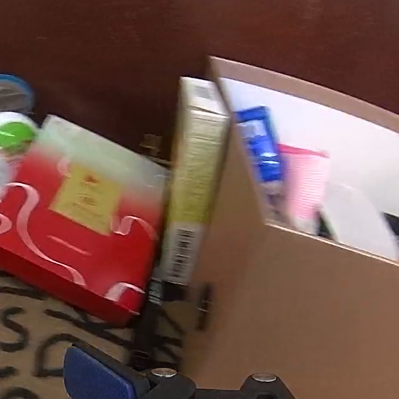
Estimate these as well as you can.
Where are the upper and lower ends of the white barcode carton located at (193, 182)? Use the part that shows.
(207, 80) and (171, 282)
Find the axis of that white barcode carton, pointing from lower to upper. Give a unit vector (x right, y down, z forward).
x=0.20, y=-0.88, z=-0.43
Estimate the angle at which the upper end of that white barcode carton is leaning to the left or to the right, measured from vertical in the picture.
right by 10 degrees
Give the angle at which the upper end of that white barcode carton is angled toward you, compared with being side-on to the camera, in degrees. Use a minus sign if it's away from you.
25
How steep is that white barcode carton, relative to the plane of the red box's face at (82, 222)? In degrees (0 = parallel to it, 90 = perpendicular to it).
67 degrees
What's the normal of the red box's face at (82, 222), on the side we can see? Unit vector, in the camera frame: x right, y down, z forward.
x=0.49, y=-0.66, z=-0.57
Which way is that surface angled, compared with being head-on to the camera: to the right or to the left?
right
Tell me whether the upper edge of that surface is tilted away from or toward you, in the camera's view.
away
